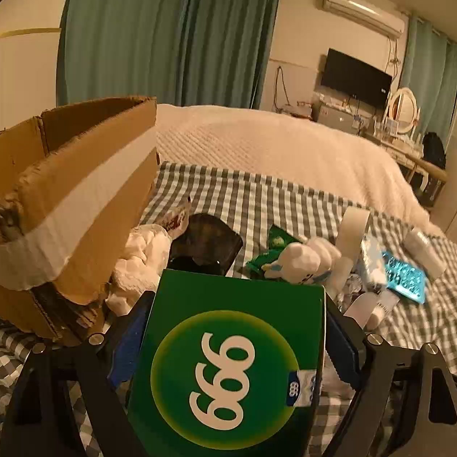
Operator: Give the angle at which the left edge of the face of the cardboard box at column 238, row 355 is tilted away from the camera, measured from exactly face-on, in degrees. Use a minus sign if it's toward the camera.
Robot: 1
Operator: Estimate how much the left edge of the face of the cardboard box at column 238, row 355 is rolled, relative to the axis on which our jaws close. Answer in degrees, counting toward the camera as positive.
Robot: -3
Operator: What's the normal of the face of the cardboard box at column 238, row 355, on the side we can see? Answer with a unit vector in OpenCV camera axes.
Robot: [-0.06, -0.62, -0.79]
